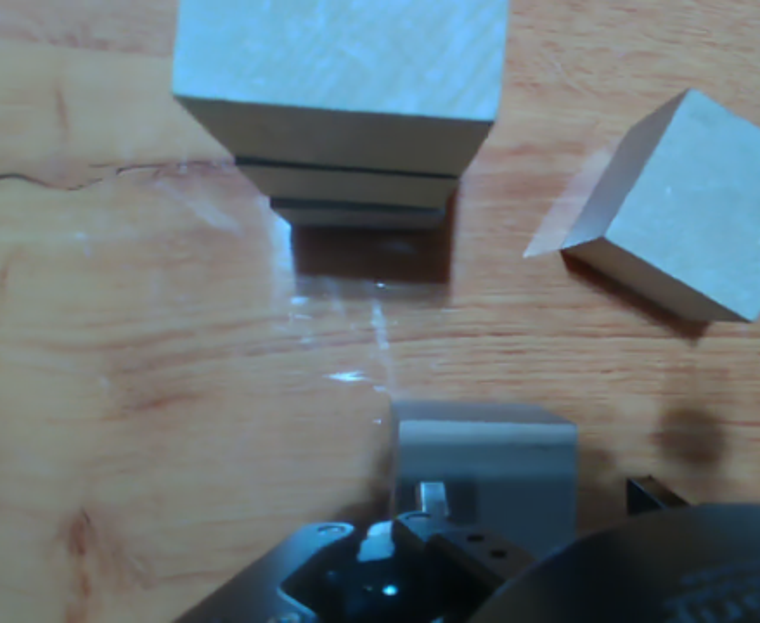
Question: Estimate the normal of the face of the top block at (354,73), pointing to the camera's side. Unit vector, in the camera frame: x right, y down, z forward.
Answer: x=0.00, y=0.01, z=-1.00

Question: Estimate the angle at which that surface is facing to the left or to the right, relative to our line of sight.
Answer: Left by 2°.

